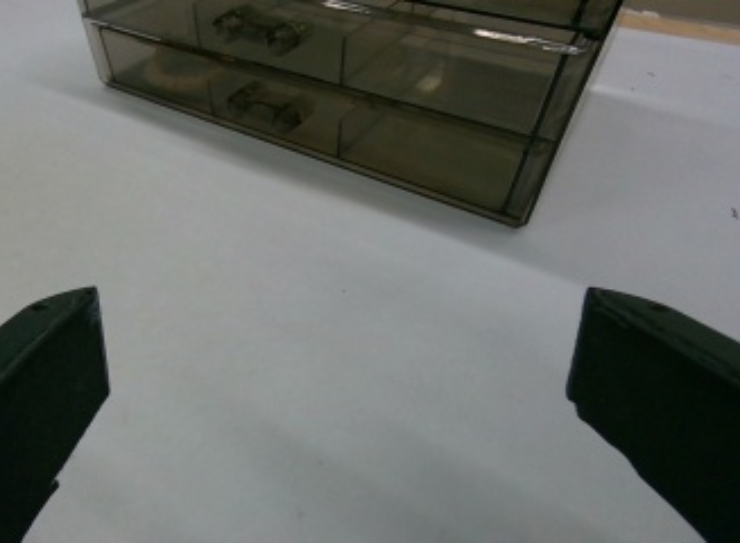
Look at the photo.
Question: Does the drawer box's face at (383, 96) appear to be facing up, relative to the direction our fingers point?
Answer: No

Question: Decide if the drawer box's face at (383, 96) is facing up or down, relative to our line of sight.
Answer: Down

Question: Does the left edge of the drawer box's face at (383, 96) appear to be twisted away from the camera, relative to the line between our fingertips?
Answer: Yes

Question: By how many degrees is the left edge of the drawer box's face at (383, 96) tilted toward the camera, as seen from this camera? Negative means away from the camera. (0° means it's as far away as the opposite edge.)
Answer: -27

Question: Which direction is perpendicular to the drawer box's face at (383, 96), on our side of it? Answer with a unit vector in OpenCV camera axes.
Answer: (-0.45, 0.60, -0.66)

